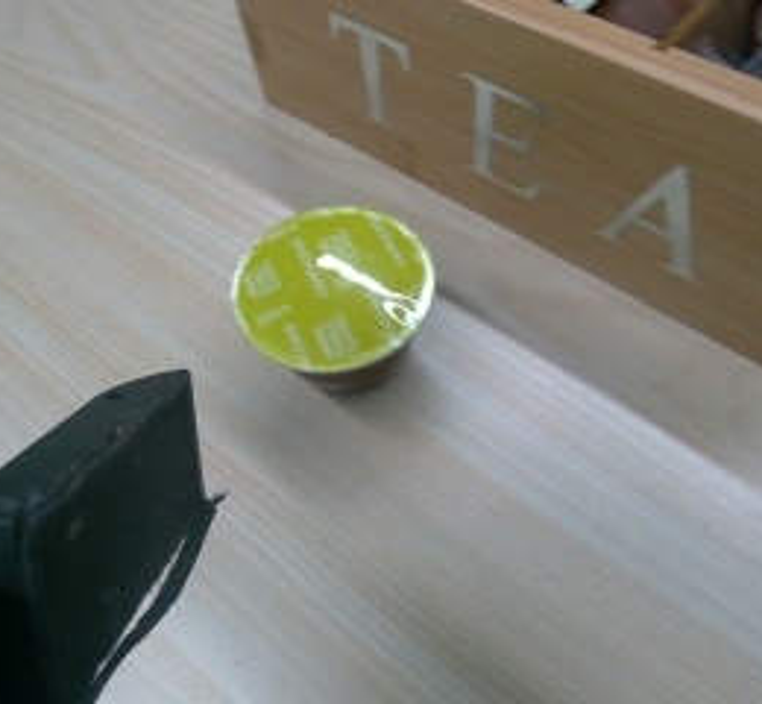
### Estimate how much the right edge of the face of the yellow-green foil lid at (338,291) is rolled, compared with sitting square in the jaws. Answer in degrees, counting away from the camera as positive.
1

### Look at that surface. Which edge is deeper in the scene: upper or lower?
upper

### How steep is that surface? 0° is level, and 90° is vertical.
3 degrees

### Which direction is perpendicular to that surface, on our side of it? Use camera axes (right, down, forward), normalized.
[-0.05, -0.51, -0.86]

